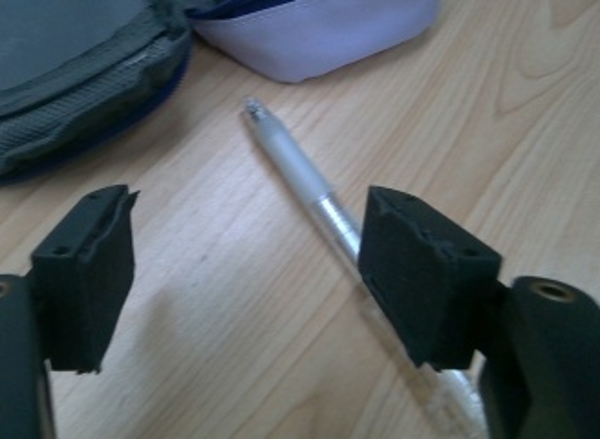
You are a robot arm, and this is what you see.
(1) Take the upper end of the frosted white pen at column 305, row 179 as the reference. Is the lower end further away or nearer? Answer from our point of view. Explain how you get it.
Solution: Ends: lower column 364, row 260; upper column 246, row 101
Axis, upper to lower (right, down, forward): [0.55, 0.79, -0.27]
Result: nearer
